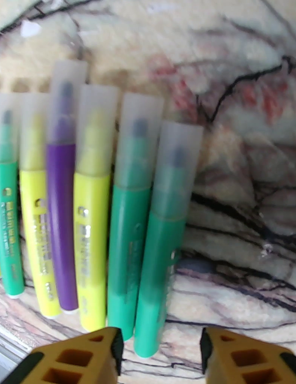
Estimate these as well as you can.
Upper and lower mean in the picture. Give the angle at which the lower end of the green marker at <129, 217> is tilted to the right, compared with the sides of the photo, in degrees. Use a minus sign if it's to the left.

-7

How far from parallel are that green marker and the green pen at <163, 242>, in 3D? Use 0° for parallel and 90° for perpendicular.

1 degree.

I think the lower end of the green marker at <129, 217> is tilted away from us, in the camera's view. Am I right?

Yes.

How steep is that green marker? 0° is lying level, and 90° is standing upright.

3 degrees.

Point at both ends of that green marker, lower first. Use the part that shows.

<118, 339> and <146, 95>

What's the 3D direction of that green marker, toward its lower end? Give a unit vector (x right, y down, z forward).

(-0.14, 0.95, 0.28)

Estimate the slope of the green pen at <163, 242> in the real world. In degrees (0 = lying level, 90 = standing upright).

2 degrees.

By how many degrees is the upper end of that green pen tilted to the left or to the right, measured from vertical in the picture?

10 degrees right.

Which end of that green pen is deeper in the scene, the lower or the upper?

Lower.

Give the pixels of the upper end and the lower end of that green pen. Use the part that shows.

<183, 123> and <143, 357>

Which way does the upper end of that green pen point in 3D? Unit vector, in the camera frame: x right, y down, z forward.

(0.13, -0.94, -0.30)

